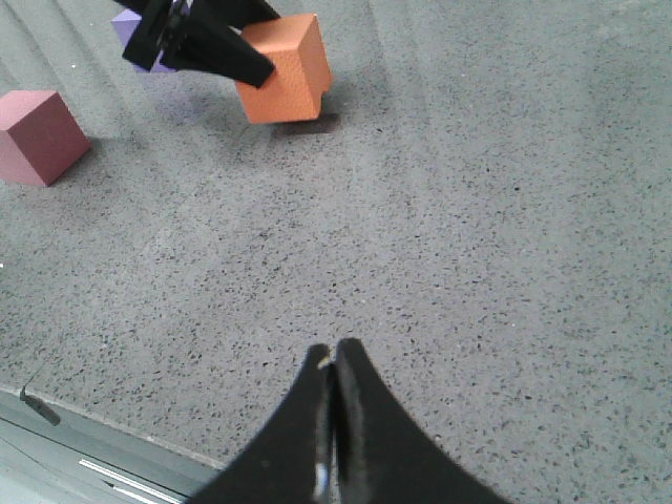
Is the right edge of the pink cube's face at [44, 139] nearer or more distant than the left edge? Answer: more distant
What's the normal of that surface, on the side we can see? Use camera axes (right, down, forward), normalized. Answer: (0.89, 0.19, -0.42)
